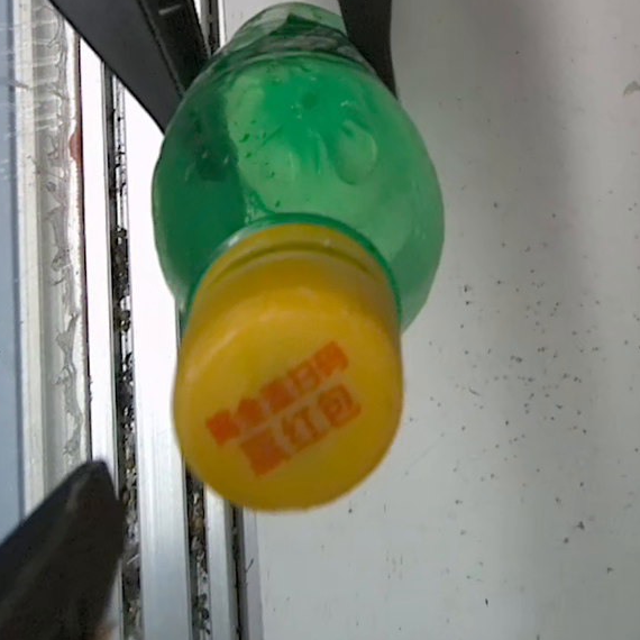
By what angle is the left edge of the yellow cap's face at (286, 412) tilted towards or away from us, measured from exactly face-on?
Towards by 1 deg
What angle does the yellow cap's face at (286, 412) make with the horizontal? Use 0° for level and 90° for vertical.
14 deg
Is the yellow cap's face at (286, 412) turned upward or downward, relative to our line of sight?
Down
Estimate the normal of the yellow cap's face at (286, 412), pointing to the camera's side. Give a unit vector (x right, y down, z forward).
[0.05, 0.42, -0.91]
